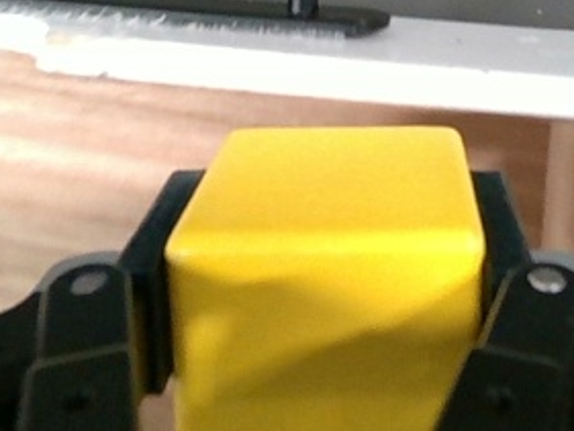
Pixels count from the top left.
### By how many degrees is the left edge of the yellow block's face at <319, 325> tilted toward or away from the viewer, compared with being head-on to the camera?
away by 3°

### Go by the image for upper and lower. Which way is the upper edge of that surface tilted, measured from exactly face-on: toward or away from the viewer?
toward

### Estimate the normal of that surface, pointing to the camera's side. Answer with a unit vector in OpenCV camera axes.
[-0.09, 0.48, -0.87]

